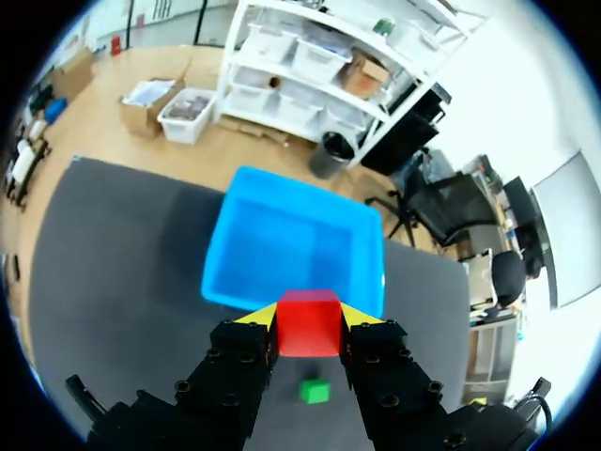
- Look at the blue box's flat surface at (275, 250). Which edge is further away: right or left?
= the right edge
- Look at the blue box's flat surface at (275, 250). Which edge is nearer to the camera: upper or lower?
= the lower edge
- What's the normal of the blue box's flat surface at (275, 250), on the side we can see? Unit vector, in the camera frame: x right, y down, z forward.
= [0.37, -0.35, -0.86]
